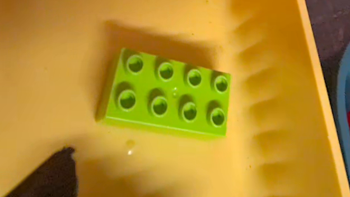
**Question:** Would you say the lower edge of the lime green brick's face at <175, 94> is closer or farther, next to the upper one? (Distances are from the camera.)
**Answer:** Closer.

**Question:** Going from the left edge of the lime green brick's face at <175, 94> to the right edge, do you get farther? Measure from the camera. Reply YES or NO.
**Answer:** YES

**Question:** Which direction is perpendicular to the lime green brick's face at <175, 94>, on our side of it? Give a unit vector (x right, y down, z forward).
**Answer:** [0.34, -0.15, -0.93]

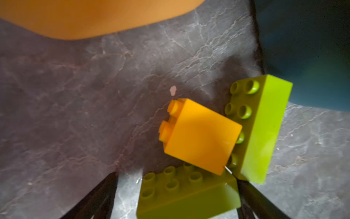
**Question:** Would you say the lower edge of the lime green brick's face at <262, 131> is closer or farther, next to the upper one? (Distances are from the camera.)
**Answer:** Farther.

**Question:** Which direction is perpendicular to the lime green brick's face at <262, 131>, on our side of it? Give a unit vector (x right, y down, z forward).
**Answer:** [0.13, 0.09, -0.99]

